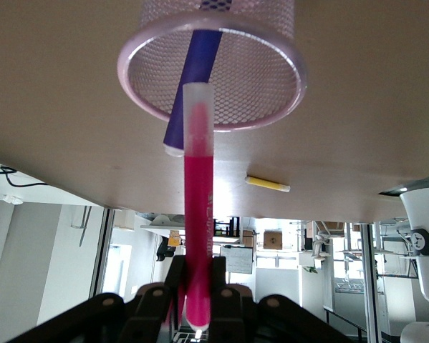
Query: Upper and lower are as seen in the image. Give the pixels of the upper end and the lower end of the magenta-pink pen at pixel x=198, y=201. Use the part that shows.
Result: x=199, y=83 and x=197, y=330
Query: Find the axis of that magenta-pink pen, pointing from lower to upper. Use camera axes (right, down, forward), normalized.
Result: [0.01, -0.99, -0.16]
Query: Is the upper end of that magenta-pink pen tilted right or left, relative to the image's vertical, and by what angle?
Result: 0 degrees.
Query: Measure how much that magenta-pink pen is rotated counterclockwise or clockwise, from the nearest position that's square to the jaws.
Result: Clockwise by 2 degrees.
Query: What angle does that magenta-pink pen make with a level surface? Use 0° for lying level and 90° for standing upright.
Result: 64 degrees.
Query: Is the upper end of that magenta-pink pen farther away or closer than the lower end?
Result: Closer.
